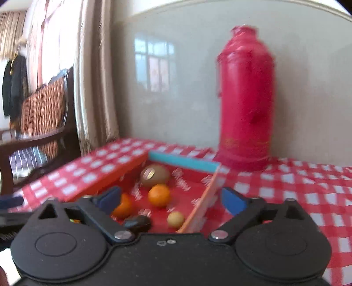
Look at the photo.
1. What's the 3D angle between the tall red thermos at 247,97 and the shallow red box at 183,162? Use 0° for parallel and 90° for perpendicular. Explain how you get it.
Ends: lower 244,171; upper 238,25
Axis, upper to lower (right, down, forward): x=0.10, y=0.95, z=0.31
Other ends: right 217,169; left 148,155
Other axis, left to right: x=0.88, y=0.13, z=-0.45
Result: 86 degrees.
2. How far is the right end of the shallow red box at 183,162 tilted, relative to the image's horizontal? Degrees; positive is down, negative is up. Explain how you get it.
Ends: right 217,169; left 148,155
Result: 12
